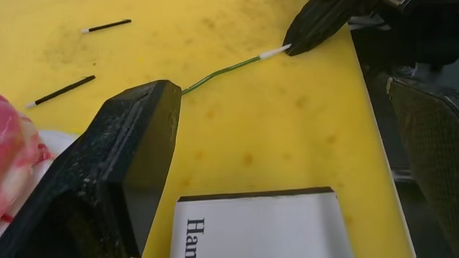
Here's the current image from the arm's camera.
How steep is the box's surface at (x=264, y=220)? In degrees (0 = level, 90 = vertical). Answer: 2°
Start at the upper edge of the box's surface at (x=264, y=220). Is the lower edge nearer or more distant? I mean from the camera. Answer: nearer
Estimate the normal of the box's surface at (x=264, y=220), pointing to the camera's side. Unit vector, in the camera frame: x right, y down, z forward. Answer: x=-0.08, y=-0.65, z=-0.75
